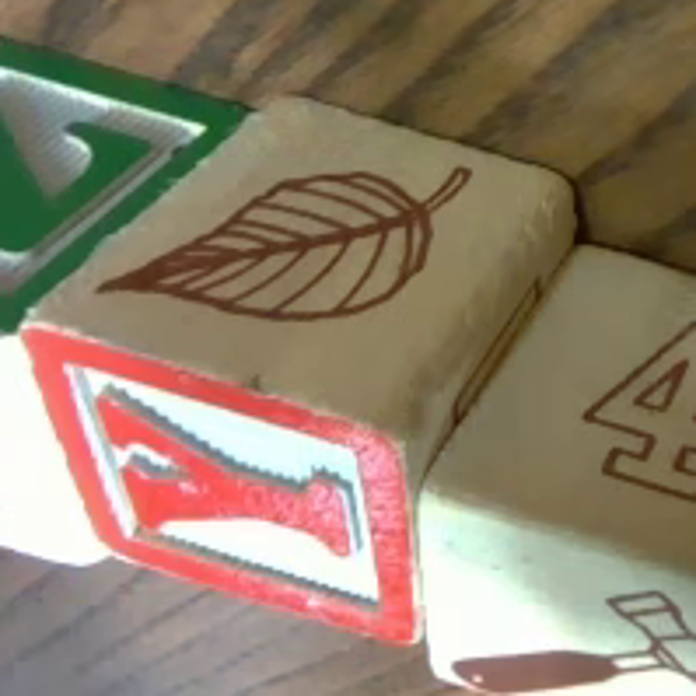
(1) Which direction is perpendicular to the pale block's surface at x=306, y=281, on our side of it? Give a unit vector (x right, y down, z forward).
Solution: (-0.11, -0.62, -0.78)
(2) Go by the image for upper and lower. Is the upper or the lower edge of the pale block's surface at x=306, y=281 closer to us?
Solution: lower
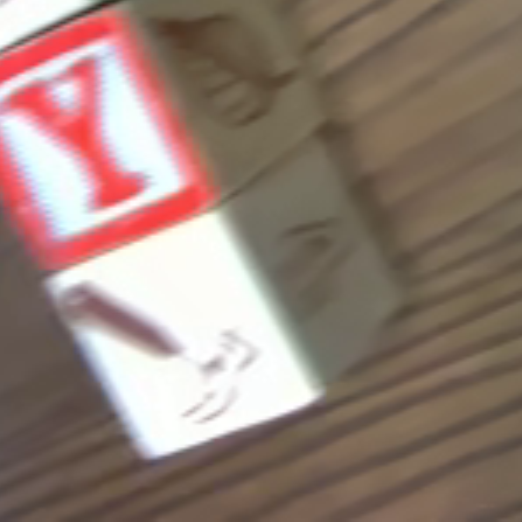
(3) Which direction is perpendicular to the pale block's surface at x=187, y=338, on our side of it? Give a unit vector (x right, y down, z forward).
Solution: (-0.47, 0.45, -0.76)
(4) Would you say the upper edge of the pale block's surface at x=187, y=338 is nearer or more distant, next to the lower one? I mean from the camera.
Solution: nearer
